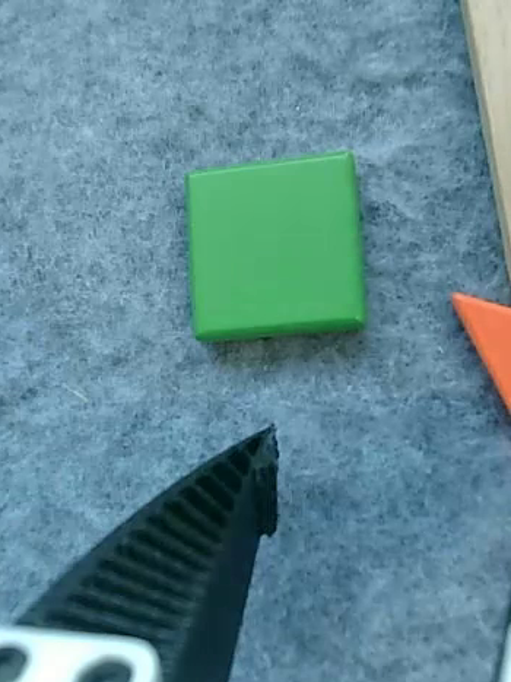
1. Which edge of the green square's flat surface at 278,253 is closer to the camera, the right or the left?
Right.
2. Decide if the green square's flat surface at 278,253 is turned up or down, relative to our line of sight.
Up.
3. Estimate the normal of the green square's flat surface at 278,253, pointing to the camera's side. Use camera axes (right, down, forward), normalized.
[-0.23, -0.10, -0.97]
